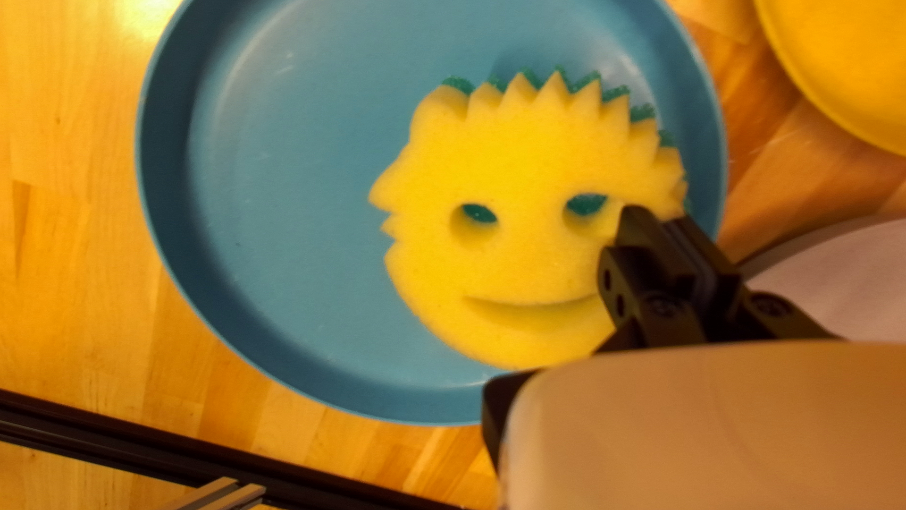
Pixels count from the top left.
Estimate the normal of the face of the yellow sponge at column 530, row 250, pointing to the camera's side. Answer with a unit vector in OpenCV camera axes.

[-0.11, 0.45, -0.89]

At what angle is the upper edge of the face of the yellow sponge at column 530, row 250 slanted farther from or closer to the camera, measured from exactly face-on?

closer by 26°

